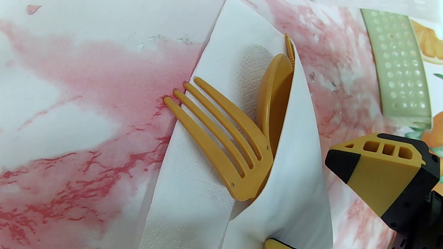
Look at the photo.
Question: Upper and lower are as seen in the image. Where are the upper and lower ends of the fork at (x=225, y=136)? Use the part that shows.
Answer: (x=184, y=83) and (x=265, y=190)

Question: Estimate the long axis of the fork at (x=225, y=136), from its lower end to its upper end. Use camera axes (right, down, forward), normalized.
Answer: x=-0.61, y=-0.79, z=-0.03

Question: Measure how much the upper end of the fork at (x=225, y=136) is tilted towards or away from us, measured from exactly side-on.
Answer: Towards by 5 degrees

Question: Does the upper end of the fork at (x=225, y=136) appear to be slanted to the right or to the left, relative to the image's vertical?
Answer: Left

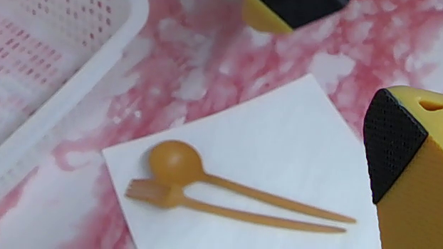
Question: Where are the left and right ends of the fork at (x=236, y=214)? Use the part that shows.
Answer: (x=128, y=185) and (x=344, y=231)

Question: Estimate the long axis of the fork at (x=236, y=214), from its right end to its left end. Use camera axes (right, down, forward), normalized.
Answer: x=-0.96, y=-0.26, z=0.06

